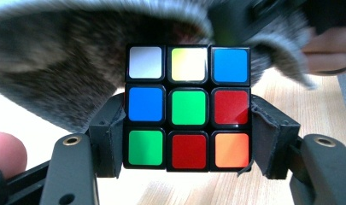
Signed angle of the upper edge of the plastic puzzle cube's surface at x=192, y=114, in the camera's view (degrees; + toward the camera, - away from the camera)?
3
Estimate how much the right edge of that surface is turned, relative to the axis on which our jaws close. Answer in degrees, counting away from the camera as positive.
-1
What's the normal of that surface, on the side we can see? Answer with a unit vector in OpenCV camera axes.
(0.03, -0.01, -1.00)
